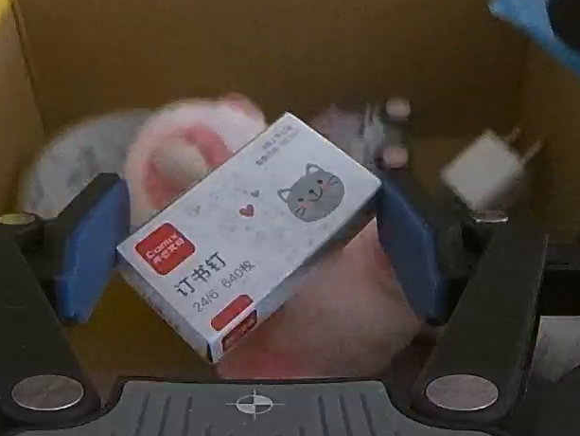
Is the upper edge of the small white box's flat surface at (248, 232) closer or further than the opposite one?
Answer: Further.
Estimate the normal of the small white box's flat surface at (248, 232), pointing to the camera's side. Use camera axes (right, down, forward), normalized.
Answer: (0.02, -0.50, -0.87)
